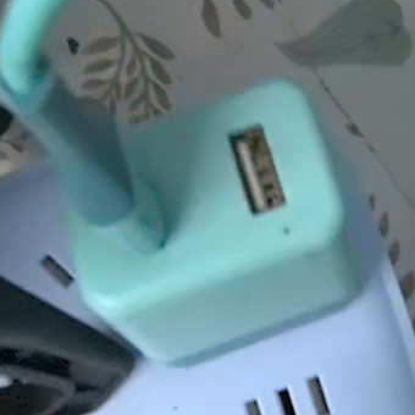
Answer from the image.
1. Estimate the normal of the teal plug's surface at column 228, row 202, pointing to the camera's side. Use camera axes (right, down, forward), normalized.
[-0.20, -0.23, -0.95]
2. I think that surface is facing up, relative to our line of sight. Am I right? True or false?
True.
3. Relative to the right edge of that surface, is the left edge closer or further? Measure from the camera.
Further.
